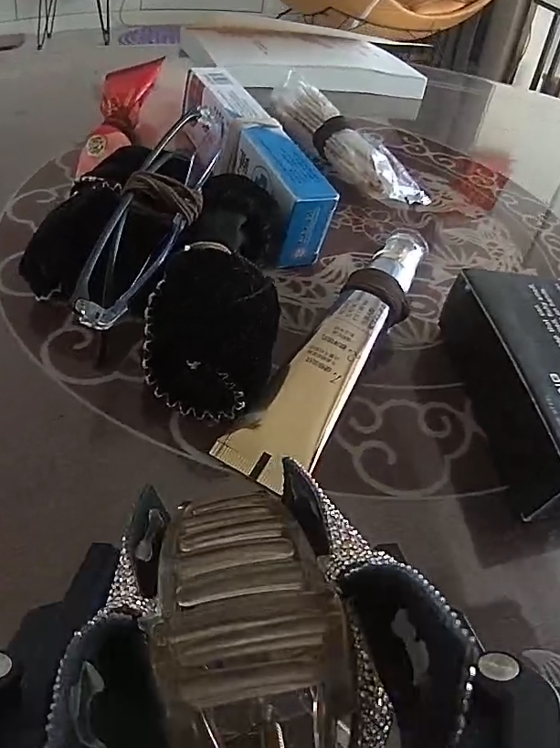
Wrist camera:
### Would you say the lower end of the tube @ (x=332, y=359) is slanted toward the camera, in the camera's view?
yes

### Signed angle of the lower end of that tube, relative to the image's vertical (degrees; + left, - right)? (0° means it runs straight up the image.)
32

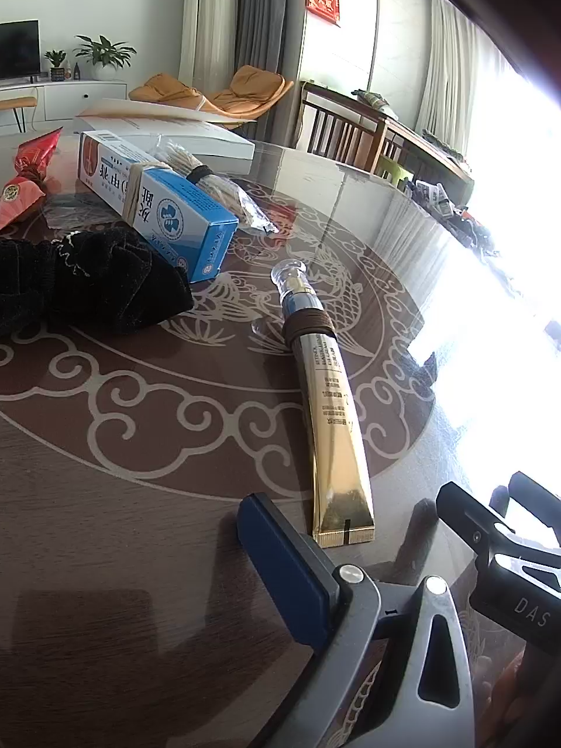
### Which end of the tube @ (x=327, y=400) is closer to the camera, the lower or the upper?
lower

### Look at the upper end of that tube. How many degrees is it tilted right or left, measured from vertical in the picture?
12 deg left

